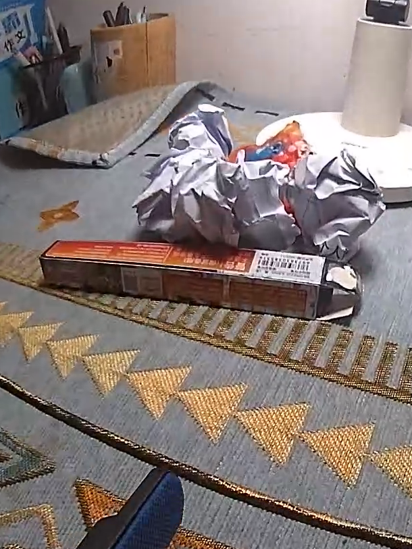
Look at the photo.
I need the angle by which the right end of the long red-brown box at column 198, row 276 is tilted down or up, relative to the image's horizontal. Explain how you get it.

Ends: right column 359, row 297; left column 39, row 262
Result: down by 6°

